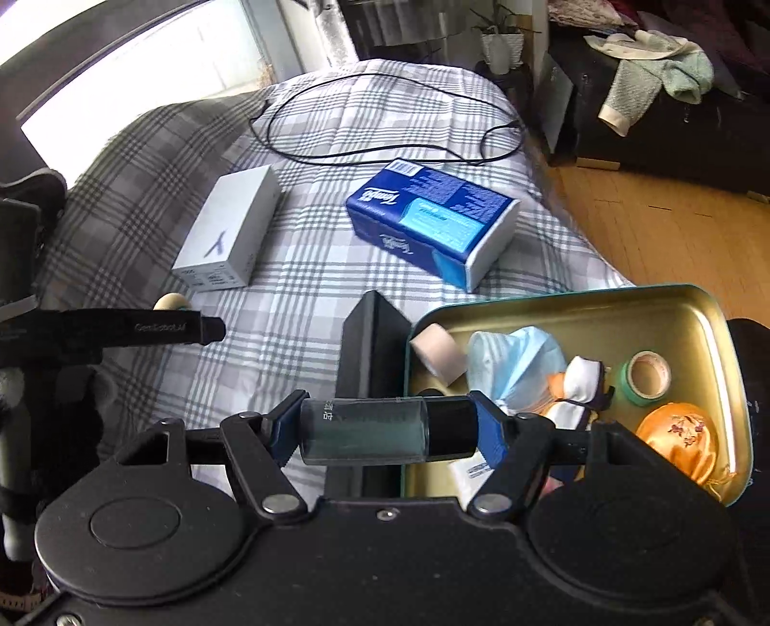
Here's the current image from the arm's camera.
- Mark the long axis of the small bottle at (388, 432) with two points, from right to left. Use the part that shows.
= (477, 427) and (299, 432)
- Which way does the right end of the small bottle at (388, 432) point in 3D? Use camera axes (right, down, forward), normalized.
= (1.00, -0.02, 0.02)
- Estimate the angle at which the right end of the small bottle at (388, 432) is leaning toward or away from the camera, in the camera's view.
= away by 1 deg
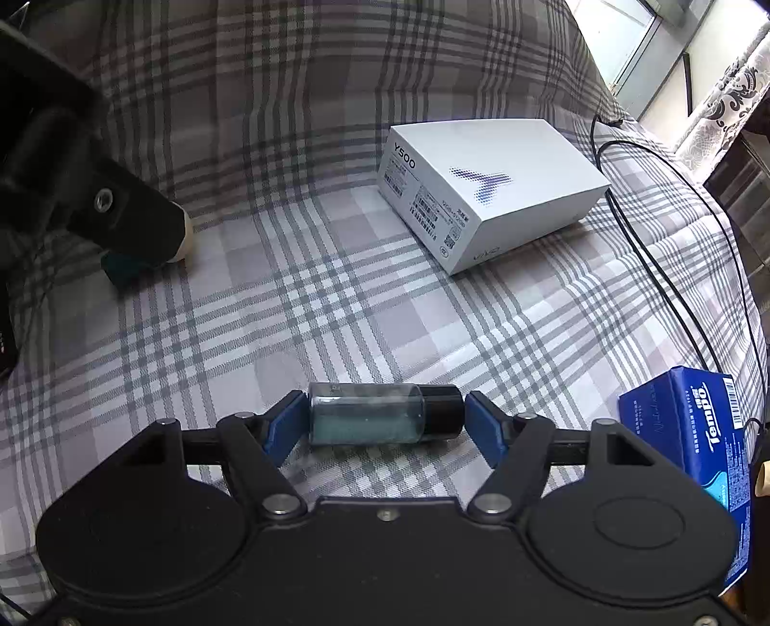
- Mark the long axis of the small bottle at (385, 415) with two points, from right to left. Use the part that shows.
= (464, 414) and (307, 413)
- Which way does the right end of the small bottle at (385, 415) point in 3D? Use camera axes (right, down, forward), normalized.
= (0.98, 0.07, 0.20)
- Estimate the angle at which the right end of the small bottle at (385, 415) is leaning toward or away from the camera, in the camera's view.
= away by 13 deg
